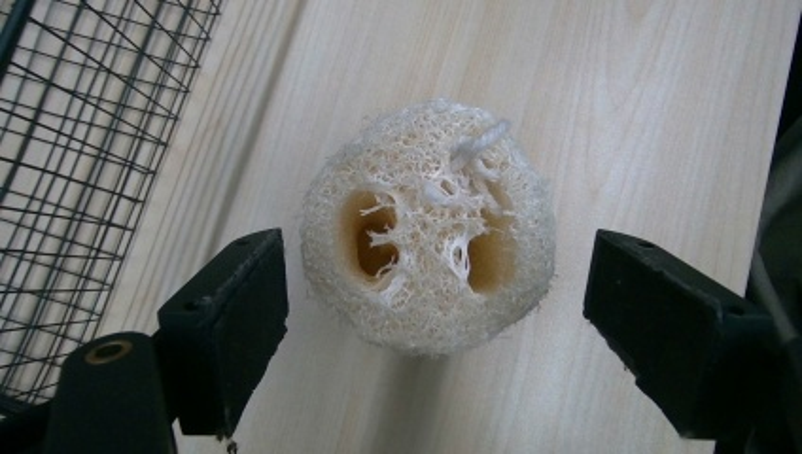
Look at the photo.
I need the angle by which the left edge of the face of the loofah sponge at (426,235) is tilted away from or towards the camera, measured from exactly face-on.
0°

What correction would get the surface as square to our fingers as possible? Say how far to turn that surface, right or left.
Turn it 3° right

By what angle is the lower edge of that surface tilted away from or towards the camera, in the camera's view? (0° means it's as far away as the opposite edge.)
6° away from the camera

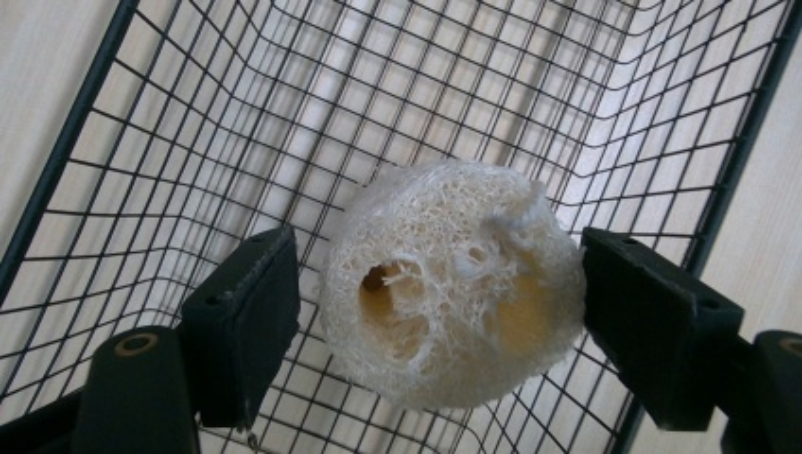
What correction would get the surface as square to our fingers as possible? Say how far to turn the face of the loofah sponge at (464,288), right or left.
Turn it 1° left

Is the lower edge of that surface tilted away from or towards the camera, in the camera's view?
Away from the camera

